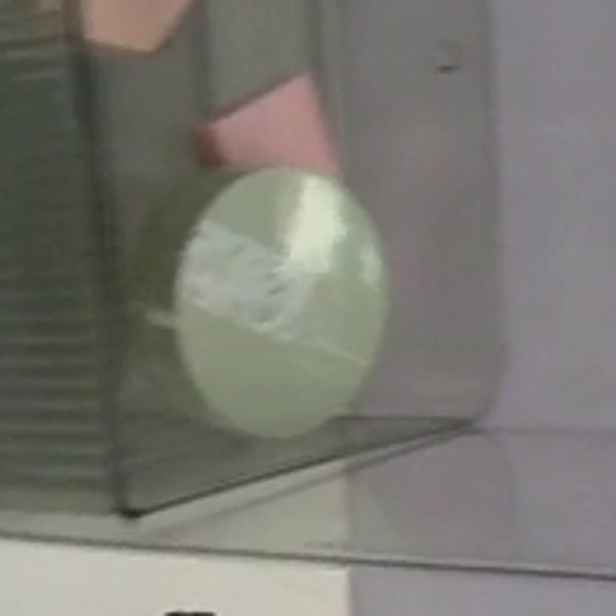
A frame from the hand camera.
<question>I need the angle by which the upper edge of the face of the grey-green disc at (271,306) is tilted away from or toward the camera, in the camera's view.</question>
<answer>2° toward</answer>
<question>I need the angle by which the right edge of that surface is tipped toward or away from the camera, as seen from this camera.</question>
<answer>40° away</answer>
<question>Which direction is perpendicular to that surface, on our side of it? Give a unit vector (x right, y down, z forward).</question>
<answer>[0.66, 0.02, -0.75]</answer>
